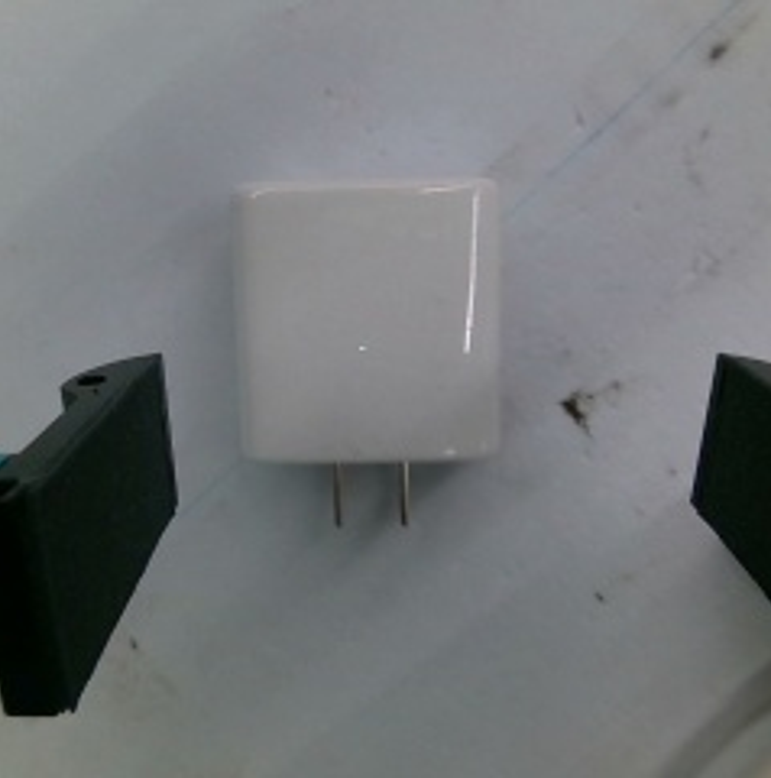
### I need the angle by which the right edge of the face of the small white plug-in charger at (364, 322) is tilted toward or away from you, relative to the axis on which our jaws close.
1° toward

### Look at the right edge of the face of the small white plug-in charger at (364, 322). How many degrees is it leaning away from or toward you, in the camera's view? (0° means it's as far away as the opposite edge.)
2° toward

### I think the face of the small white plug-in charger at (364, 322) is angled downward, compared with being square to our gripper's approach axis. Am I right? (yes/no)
No

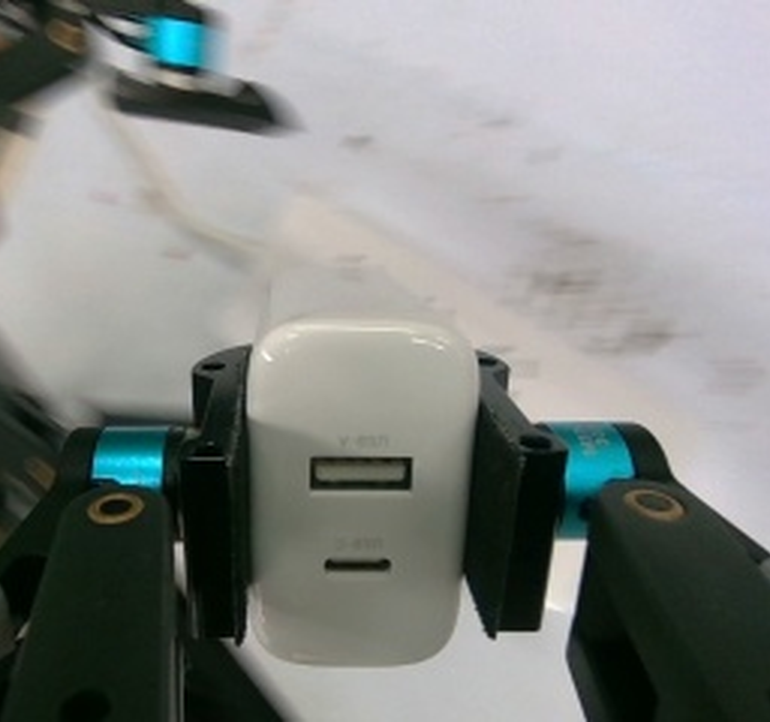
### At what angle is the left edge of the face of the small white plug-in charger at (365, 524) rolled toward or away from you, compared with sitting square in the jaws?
2° away

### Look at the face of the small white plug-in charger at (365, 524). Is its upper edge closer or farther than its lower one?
Closer

